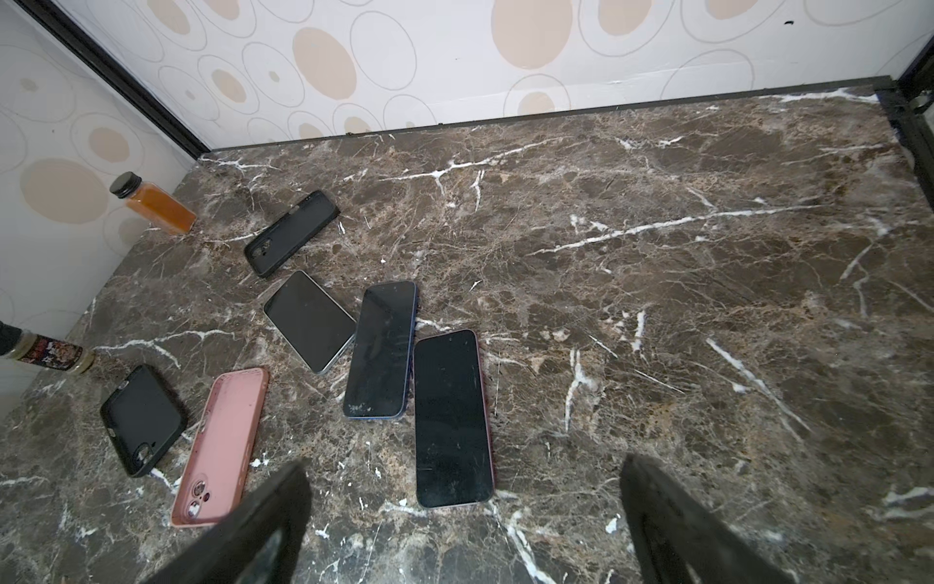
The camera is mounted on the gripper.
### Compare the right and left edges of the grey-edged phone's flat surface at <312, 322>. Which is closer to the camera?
the right edge

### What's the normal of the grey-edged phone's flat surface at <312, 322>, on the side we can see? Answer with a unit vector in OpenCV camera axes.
(-0.25, -0.45, -0.86)

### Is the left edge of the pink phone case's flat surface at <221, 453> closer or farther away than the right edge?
farther away

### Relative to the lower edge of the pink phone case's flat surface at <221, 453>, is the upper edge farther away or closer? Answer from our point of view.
farther away

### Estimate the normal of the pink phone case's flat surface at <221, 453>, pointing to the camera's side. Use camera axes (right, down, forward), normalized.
(-0.27, -0.46, -0.84)

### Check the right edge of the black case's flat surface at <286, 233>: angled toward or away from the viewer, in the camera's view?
toward the viewer

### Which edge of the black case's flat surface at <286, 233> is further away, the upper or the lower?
the upper edge

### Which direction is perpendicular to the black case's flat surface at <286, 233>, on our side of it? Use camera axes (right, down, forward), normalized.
(-0.26, -0.46, -0.85)

